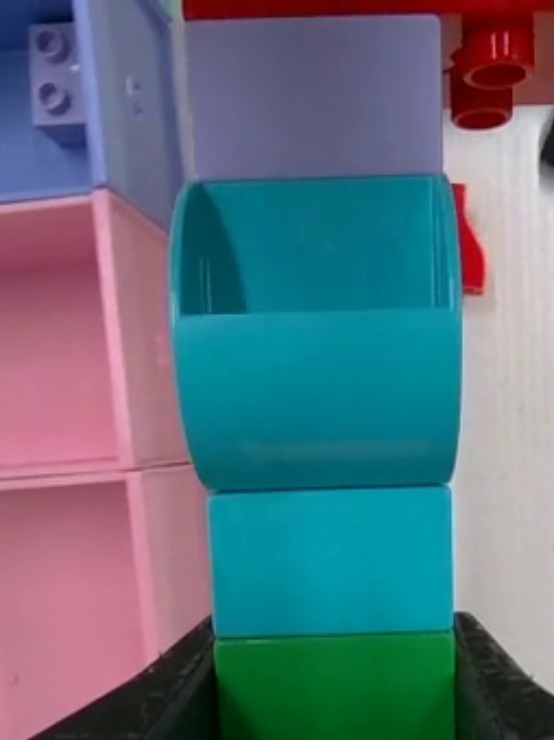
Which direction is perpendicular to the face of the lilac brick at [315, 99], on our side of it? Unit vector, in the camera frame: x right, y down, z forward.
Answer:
(-0.10, -0.12, -0.99)
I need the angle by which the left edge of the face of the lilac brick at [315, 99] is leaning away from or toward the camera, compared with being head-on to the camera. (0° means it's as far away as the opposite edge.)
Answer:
3 degrees away
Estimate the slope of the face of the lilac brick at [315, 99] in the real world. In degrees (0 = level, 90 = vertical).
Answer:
6 degrees
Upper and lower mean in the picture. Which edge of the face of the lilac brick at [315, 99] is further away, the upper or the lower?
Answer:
Upper
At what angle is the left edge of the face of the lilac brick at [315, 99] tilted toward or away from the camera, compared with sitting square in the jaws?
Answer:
1 degree toward
